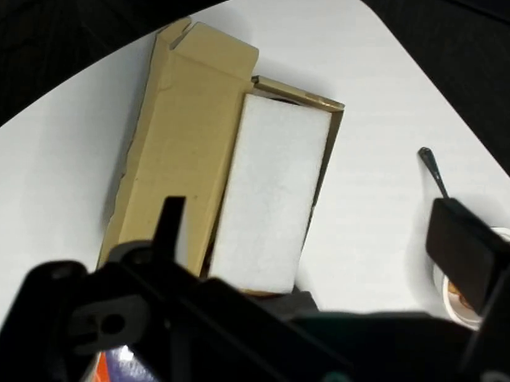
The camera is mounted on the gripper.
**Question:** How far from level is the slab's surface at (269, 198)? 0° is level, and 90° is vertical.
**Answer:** 3°

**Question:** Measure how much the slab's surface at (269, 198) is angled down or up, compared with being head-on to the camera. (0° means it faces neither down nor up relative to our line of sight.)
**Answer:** Down by 13°

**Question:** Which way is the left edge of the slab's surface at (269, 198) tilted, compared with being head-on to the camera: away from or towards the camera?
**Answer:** Towards the camera

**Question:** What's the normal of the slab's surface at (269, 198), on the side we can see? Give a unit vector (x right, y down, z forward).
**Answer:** x=0.31, y=0.20, z=-0.93

